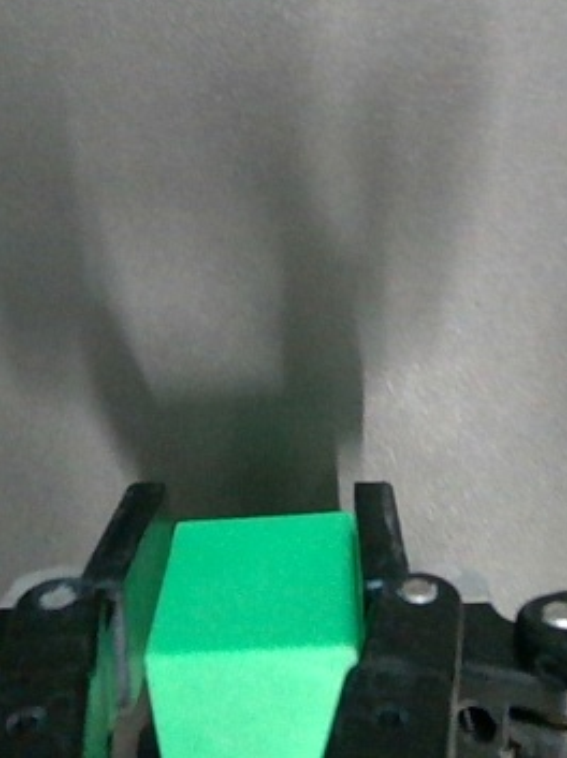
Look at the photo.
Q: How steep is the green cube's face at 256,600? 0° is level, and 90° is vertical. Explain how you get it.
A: Normal (right, down, forward): (-0.09, -0.85, -0.52)
Up: (0.01, 0.45, -0.90)
Result: 85°
